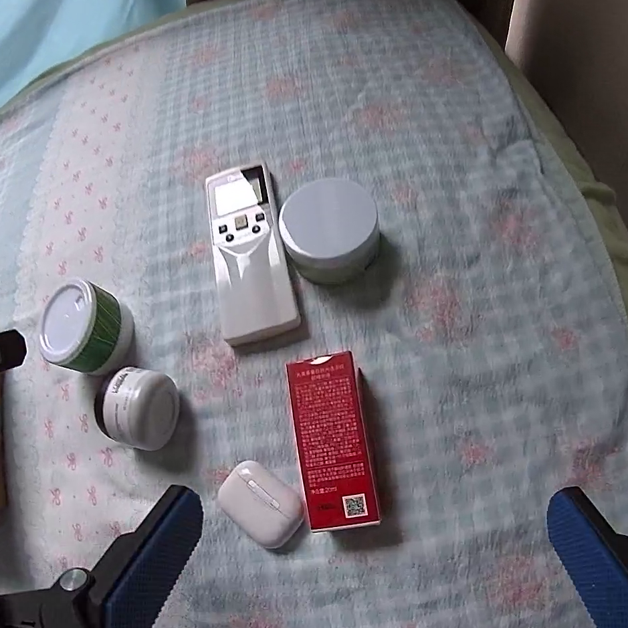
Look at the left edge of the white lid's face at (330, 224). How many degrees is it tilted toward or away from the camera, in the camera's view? away by 9 degrees
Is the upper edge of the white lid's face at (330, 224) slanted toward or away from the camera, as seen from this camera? away
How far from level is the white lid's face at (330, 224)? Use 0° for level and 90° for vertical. 2 degrees
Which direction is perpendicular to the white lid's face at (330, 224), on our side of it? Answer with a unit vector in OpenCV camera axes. (-0.17, -0.33, -0.93)
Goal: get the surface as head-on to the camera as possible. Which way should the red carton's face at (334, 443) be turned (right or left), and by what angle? turn it right by 8 degrees
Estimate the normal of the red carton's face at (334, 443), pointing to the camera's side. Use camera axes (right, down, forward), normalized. (-0.19, -0.36, -0.91)
